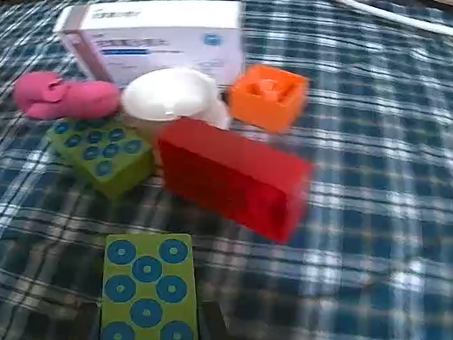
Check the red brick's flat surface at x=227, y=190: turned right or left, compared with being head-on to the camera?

Left

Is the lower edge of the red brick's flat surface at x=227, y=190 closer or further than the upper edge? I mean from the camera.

Further

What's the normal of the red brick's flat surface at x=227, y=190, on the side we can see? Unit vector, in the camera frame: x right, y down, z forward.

[-0.52, 0.58, -0.63]

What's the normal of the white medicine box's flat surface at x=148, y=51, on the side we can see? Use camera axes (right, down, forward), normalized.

[-0.17, 0.90, -0.40]

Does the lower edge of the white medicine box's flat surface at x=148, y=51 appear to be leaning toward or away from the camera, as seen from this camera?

Away

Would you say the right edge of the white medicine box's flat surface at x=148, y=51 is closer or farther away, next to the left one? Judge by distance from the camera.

Closer

